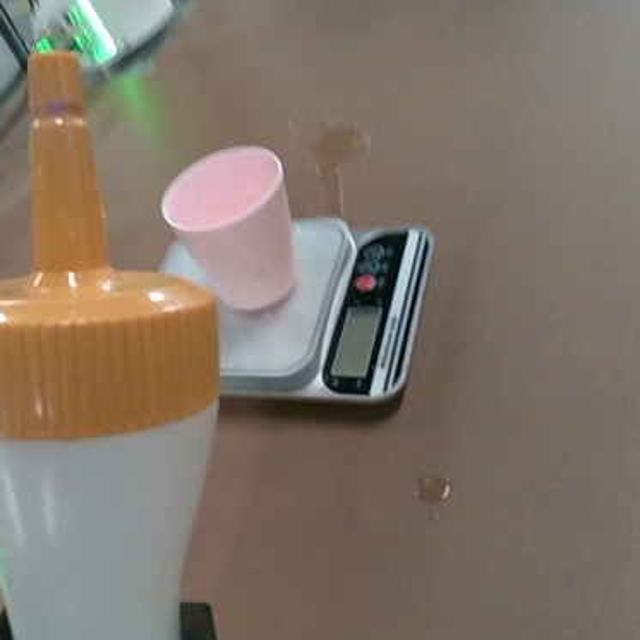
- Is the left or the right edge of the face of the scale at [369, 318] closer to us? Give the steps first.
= Normal (right, down, forward): (-0.23, -0.66, -0.72)
Result: the right edge
